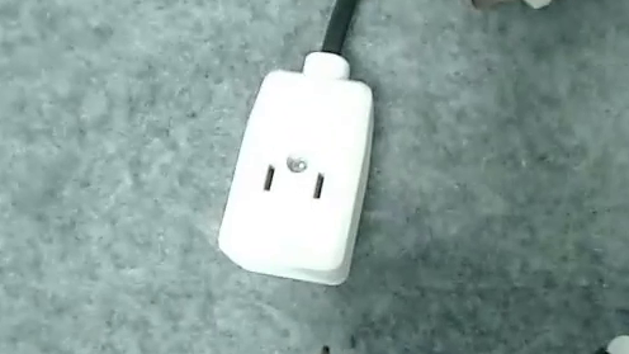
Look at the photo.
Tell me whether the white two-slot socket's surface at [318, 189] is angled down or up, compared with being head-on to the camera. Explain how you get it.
Normal (right, down, forward): x=-0.13, y=-0.37, z=-0.92
Result: Up

